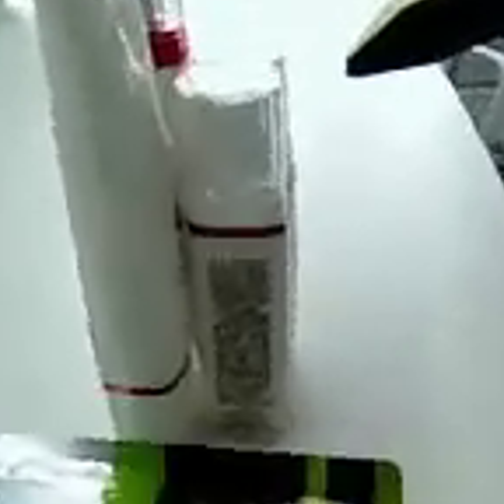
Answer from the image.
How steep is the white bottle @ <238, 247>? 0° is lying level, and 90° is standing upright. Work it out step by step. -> Ends: lower <246, 433>; upper <224, 62>
Axis, upper to lower (right, down, forward): x=0.03, y=0.90, z=0.44
Up: x=-0.01, y=-0.87, z=-0.50
Result: 86 degrees.
